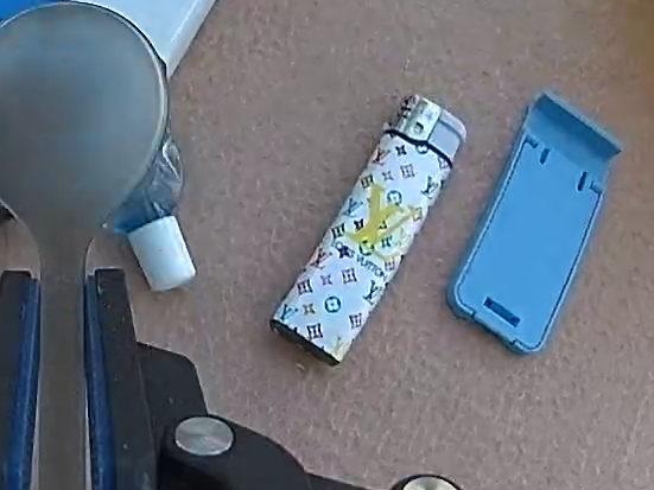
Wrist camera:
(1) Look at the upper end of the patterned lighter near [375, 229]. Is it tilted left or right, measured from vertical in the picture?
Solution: right
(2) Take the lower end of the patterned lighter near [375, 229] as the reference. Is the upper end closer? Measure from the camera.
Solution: nope
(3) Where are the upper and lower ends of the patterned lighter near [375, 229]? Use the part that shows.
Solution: [439, 106] and [303, 348]
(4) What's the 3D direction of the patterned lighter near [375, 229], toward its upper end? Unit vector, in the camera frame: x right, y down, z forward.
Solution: (0.49, -0.81, 0.32)
